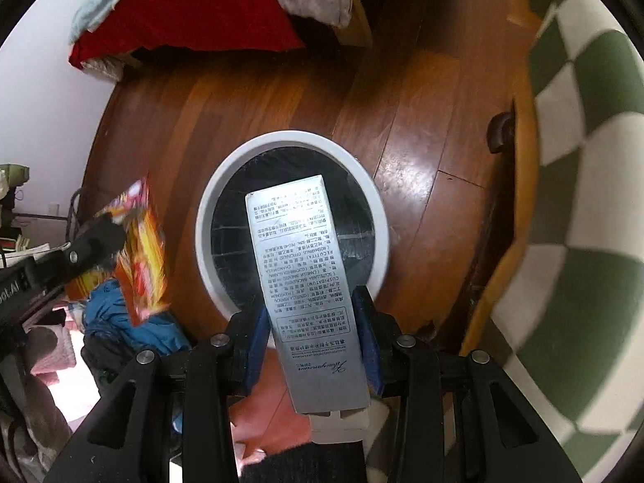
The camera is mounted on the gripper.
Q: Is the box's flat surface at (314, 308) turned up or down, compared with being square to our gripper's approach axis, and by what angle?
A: up by 23°
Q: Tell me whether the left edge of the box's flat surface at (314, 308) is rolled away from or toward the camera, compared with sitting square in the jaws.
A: away
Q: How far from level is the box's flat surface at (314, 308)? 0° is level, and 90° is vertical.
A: 12°
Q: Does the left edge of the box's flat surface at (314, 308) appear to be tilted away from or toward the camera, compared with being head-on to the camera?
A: away
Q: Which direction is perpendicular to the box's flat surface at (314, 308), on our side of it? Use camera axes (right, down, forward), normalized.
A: (-0.14, -0.08, -0.99)
